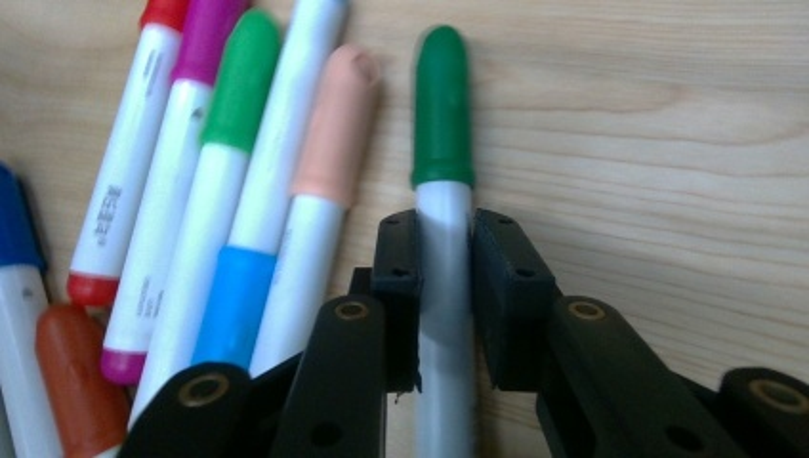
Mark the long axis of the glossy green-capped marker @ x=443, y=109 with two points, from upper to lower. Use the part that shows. x=443, y=25 and x=443, y=186
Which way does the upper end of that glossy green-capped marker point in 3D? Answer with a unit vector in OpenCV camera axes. [0.02, -0.98, 0.22]
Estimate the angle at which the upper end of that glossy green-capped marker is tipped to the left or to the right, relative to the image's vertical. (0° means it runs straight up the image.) 0 degrees
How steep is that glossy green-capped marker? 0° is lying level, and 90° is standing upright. 2 degrees
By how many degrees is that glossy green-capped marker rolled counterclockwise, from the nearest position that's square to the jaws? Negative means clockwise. -1
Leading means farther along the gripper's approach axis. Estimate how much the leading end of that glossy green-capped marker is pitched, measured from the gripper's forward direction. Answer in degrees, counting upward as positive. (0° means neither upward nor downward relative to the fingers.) 59
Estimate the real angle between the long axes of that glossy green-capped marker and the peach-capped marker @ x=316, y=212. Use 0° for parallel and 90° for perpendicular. 13 degrees
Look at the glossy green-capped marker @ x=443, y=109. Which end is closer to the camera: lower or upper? The lower end
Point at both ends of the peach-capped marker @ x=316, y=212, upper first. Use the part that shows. x=359, y=48 and x=273, y=378
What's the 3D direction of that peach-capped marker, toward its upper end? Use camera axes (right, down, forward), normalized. [0.22, -0.97, 0.14]
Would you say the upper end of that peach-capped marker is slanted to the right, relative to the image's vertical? Yep
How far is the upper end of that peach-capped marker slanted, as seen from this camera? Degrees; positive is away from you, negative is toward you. 8
